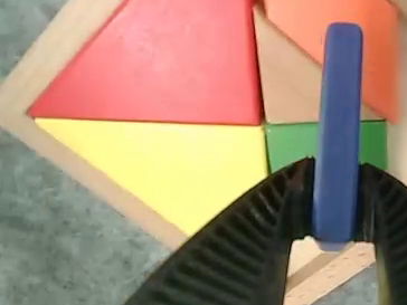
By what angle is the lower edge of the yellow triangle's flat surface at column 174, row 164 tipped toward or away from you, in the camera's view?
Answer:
38 degrees away.
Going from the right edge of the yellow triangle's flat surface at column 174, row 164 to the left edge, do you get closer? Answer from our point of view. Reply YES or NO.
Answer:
NO
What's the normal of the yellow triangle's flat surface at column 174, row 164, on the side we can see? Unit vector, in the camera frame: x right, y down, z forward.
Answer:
x=-0.27, y=0.56, z=-0.78
